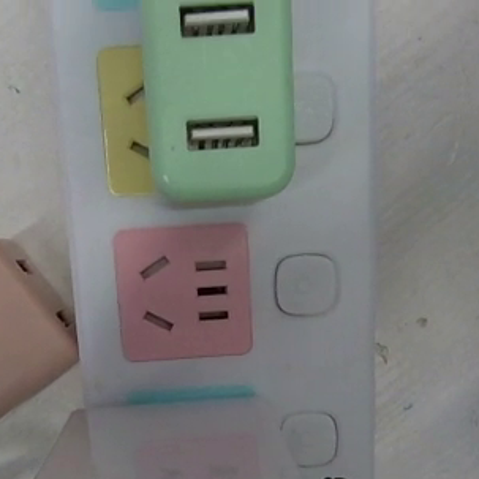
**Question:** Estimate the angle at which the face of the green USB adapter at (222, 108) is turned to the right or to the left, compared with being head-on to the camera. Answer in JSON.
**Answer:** {"direction": "right", "degrees": 5}

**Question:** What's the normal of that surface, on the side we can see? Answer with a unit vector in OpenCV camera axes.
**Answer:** x=0.11, y=0.02, z=-0.99

